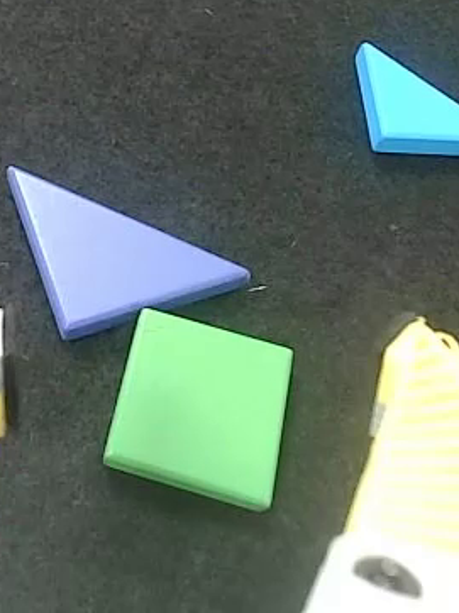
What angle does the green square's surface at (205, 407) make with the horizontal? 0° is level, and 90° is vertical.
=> 3°
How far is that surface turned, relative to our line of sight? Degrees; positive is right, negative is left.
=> 11
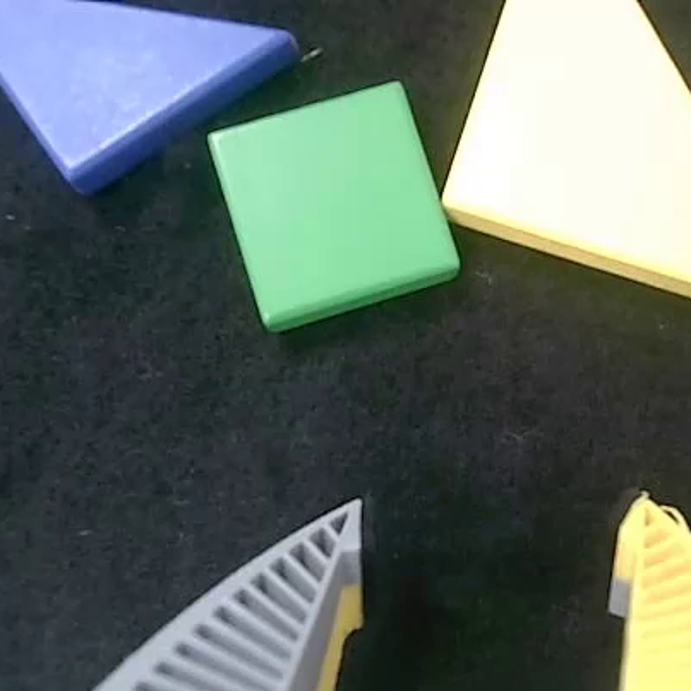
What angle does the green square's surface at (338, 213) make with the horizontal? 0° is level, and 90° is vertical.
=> 4°
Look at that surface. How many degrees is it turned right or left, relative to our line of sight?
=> 1° left
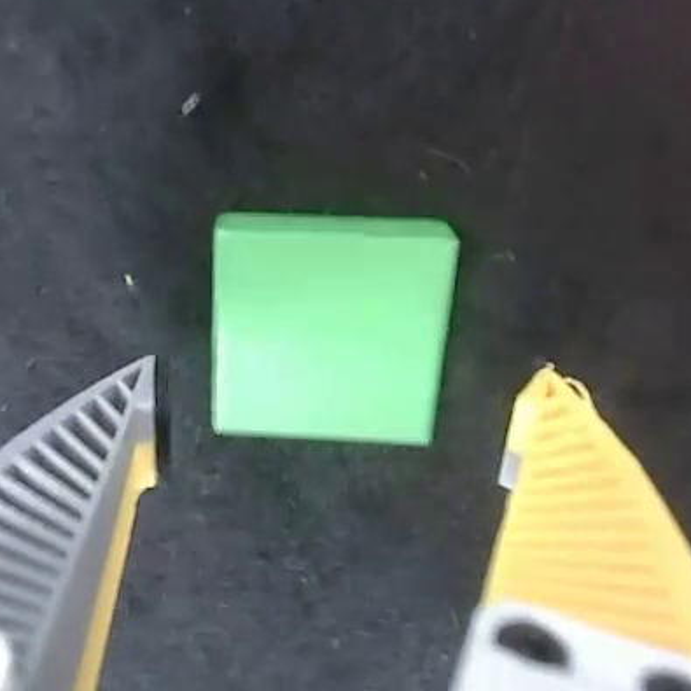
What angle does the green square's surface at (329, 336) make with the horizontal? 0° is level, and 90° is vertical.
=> 1°
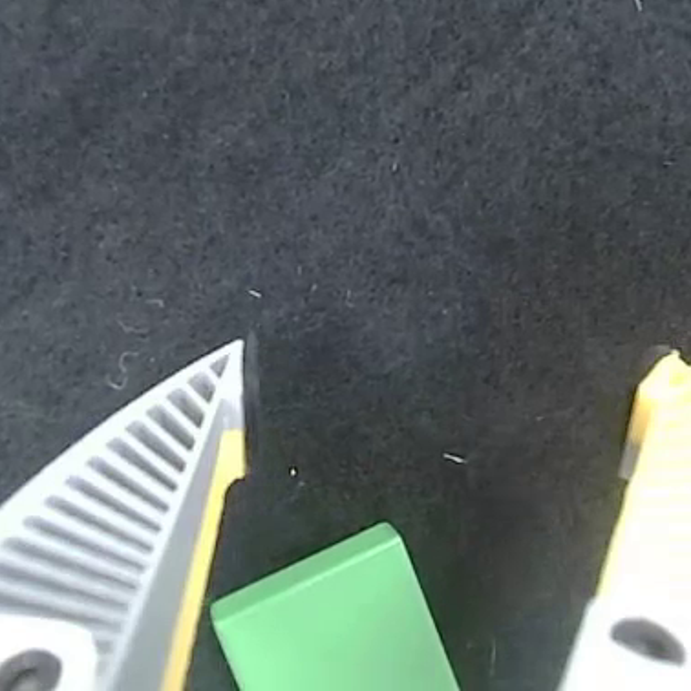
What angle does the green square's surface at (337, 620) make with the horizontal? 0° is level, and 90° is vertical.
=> 3°
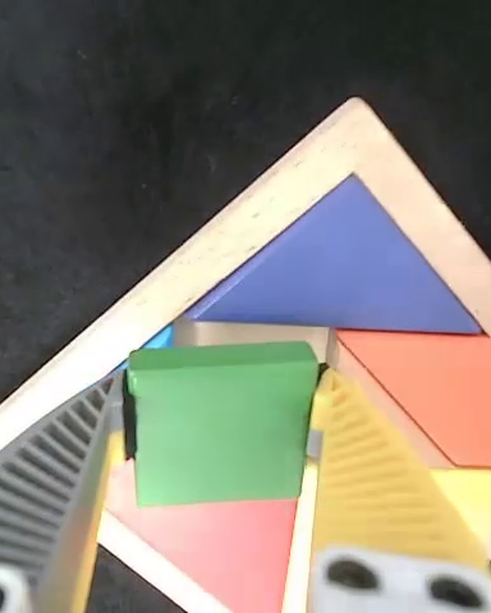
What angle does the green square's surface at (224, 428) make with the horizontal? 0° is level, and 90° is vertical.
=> 5°
